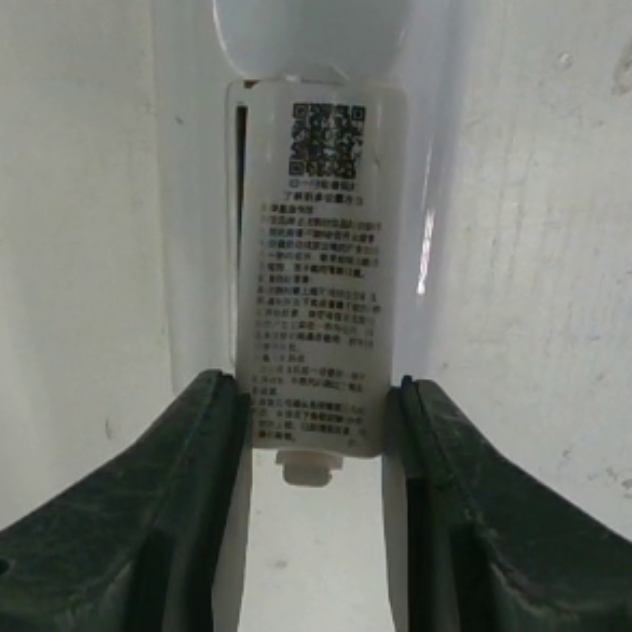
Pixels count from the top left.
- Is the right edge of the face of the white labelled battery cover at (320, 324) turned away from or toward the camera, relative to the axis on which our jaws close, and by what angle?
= toward by 3 degrees
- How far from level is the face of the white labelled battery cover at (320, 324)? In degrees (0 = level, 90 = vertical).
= 28 degrees
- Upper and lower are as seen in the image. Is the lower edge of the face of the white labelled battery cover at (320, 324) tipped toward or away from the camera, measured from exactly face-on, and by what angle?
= away by 9 degrees
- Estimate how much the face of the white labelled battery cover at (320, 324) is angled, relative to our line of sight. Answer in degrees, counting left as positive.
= 4
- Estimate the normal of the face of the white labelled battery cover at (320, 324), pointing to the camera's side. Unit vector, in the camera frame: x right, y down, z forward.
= [-0.07, 0.15, -0.99]
